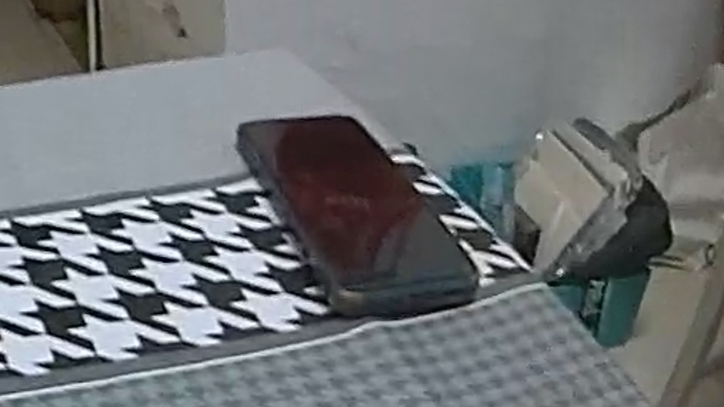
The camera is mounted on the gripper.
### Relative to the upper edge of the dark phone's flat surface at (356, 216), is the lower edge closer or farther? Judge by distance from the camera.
closer

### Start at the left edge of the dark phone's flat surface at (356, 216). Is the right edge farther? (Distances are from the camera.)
yes

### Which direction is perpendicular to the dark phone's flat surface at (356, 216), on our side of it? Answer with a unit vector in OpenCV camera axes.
(0.13, -0.86, -0.50)

